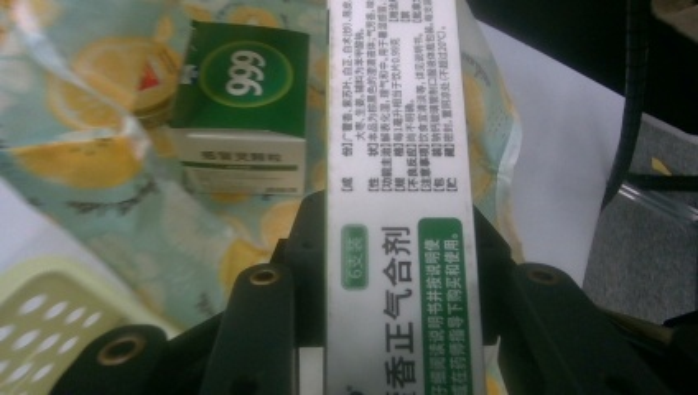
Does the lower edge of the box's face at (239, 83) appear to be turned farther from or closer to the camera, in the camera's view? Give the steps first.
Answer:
Normal (right, down, forward): (0.14, -0.44, -0.89)
Result: closer
